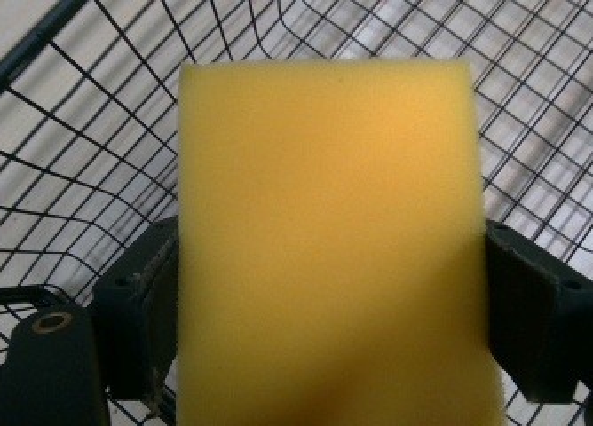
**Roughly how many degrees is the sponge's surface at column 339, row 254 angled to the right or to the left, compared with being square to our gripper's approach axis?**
right by 2°

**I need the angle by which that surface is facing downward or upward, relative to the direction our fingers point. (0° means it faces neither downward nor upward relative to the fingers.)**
up by 21°

